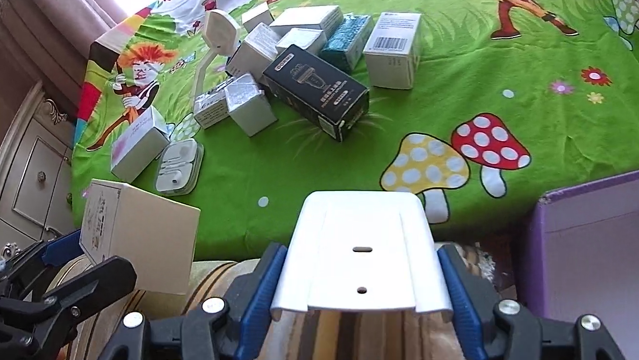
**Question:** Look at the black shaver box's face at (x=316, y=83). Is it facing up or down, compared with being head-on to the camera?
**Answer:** up

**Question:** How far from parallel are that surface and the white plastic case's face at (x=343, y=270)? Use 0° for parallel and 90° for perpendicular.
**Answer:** 51 degrees

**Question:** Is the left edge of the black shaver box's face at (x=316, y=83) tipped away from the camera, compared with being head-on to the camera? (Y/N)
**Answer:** Y

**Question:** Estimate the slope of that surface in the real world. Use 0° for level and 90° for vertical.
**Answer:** 19 degrees

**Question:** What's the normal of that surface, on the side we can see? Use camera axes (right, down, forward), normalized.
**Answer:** x=-0.17, y=-0.24, z=-0.96

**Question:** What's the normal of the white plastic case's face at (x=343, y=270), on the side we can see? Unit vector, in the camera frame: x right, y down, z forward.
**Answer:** x=-0.04, y=-0.90, z=-0.42

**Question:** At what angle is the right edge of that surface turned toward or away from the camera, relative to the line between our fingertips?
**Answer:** 1 degree away

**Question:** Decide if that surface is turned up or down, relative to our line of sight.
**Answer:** up

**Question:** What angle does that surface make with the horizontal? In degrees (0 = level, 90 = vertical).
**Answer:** 39 degrees

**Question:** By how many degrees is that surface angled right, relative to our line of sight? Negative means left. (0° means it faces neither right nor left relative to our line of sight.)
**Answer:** -1

